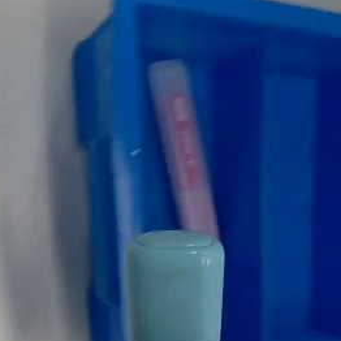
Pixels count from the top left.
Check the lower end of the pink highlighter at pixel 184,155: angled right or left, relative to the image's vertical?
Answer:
Right
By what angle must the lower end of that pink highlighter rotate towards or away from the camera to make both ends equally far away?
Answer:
0 degrees
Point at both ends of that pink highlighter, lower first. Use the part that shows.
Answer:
201,242 and 166,60
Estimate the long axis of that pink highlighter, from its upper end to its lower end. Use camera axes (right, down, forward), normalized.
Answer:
x=0.20, y=0.98, z=0.02
